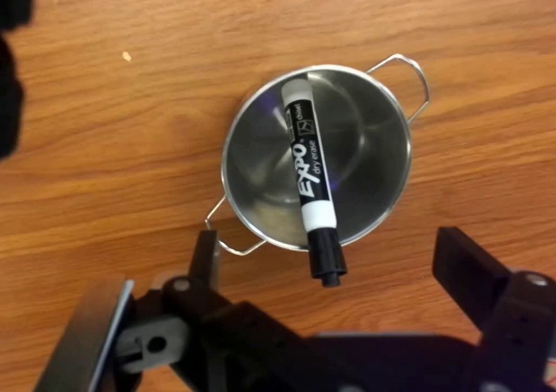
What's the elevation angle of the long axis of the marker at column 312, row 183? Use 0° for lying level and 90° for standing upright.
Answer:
30 deg.
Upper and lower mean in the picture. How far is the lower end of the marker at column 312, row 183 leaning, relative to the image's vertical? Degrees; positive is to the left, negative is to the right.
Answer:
-10
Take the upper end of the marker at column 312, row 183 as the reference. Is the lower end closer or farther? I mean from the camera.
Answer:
Closer.
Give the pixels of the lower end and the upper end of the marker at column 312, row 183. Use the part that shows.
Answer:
column 331, row 286 and column 294, row 79
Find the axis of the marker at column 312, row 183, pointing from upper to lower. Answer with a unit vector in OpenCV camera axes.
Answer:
(0.15, 0.97, -0.20)
